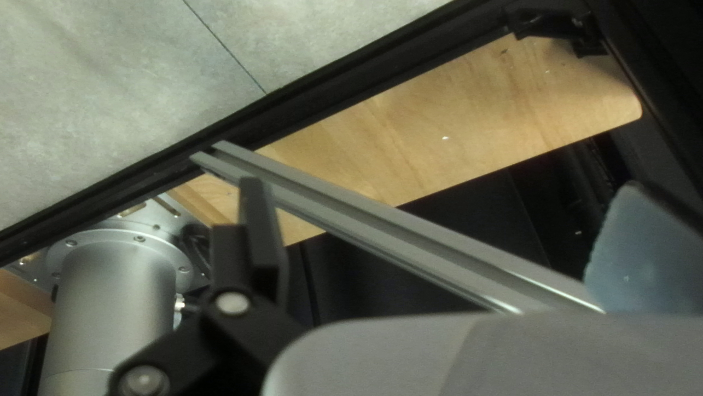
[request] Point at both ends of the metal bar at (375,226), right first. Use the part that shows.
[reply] (596,329) and (196,142)
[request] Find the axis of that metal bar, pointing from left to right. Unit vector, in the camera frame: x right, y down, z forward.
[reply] (0.73, 0.33, -0.59)
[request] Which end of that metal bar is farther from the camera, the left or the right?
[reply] The left end
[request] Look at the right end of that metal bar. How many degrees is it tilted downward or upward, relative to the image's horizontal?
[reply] Downward by 25°
